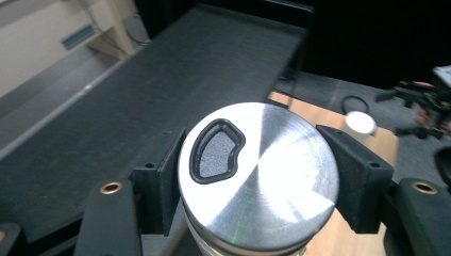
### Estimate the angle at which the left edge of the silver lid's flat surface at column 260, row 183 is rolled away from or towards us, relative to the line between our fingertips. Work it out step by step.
Normal (right, down, forward): x=-0.02, y=-0.55, z=-0.83
Line between the fingertips: x=1.00, y=0.00, z=0.00
Result: away by 1°

